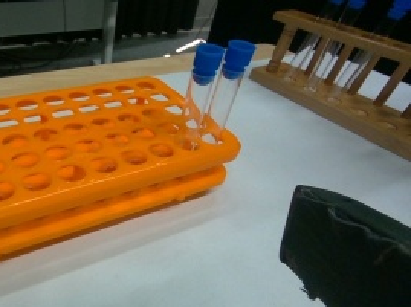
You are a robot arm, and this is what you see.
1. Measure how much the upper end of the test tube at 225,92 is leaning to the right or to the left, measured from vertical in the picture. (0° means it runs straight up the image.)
To the right by 19 degrees.
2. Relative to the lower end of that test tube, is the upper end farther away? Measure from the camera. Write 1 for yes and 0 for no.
0
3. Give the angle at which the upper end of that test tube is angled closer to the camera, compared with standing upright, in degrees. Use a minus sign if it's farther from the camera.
2
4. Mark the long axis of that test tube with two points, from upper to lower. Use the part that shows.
243,41 and 209,139
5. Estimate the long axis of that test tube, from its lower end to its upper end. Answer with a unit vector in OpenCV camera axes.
x=0.25, y=-0.78, z=-0.57
